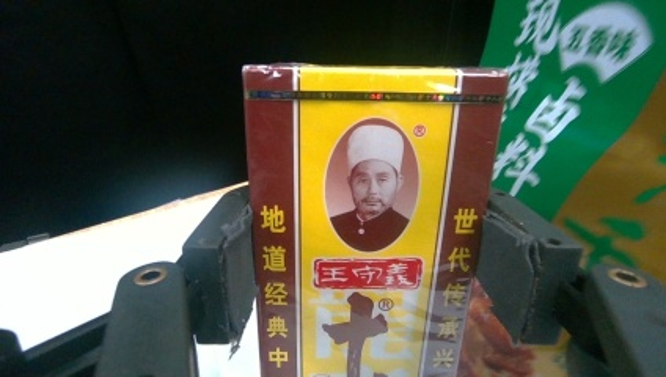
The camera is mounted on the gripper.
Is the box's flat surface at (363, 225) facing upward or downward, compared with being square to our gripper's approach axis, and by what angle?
Up by 3 degrees.
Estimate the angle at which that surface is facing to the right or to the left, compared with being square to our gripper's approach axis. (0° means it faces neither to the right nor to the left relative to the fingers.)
0 degrees.
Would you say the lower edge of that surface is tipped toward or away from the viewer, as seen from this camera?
Away.
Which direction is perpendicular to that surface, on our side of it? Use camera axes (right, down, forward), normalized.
(0.01, 0.27, -0.96)
